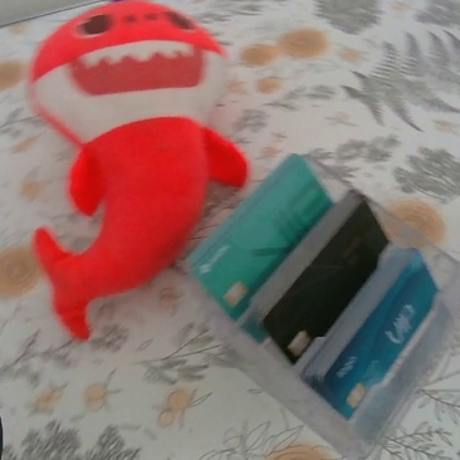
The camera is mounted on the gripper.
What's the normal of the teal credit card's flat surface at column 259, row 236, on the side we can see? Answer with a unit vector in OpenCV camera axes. (0.46, -0.04, -0.89)
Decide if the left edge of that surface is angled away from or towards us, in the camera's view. towards
